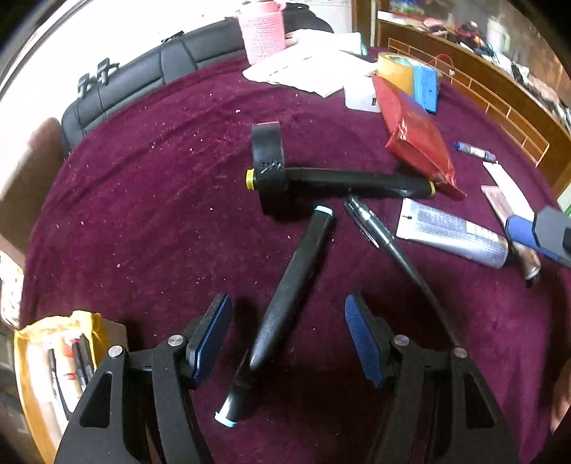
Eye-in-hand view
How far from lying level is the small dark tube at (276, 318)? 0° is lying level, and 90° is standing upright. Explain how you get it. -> Ends: upper (326, 207); lower (223, 424)
Axis, lower to upper (right, down, forward): [0.42, -0.82, 0.40]
Up: [-0.10, -0.49, -0.86]
Result: 1°
